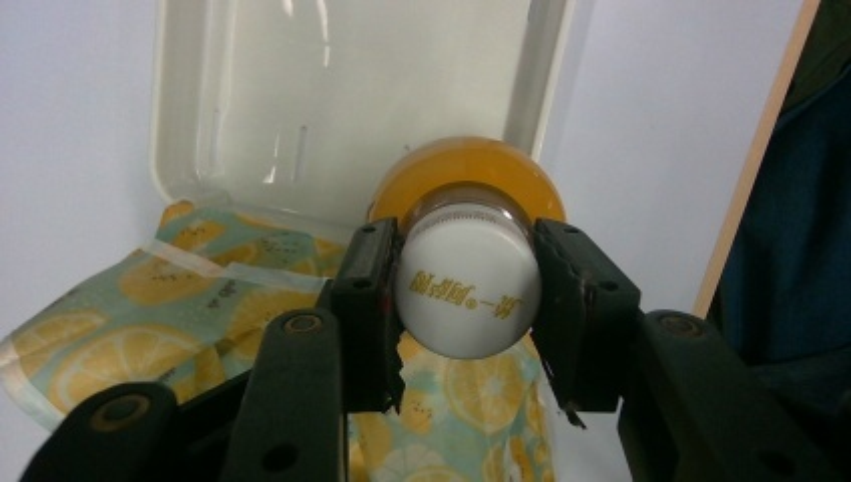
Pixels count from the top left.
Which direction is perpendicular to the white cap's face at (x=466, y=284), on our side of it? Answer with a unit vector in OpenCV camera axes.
x=-0.05, y=0.26, z=-0.96
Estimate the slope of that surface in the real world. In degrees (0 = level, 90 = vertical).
2 degrees.
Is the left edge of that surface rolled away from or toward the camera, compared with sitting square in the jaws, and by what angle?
3 degrees away.
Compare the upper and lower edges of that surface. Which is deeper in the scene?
Lower.
